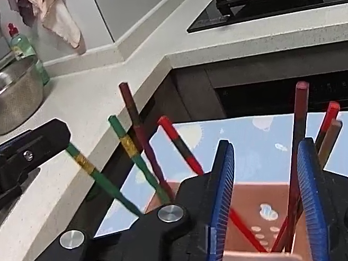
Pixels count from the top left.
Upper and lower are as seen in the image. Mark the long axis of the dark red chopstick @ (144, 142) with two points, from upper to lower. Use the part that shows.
(121, 82) and (171, 201)
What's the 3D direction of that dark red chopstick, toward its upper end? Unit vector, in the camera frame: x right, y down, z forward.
[-0.35, -0.91, -0.21]
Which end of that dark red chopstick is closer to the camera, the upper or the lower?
the upper end
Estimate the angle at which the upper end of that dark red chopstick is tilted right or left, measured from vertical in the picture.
23 degrees left
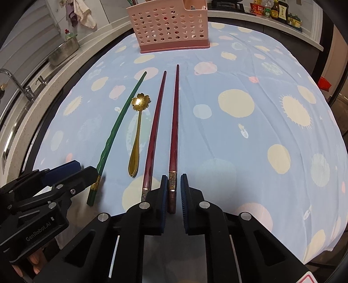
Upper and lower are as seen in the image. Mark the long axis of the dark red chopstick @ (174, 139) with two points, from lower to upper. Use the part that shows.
(171, 213) and (177, 64)
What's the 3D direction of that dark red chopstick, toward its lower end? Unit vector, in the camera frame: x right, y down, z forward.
[-0.04, 0.86, -0.50]
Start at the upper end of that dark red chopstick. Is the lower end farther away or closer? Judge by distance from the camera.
closer
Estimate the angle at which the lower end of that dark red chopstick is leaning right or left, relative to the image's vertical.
3 degrees left
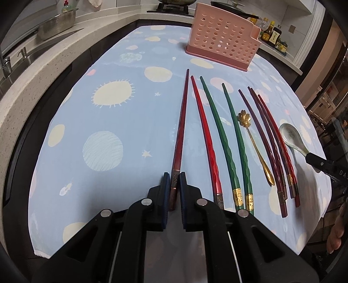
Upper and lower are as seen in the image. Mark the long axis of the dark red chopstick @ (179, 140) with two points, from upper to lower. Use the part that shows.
(188, 69) and (170, 211)
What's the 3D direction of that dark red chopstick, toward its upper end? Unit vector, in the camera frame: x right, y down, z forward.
[0.13, -0.84, 0.53]
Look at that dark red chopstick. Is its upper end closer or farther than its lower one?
farther
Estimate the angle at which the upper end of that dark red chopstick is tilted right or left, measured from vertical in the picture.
7 degrees right
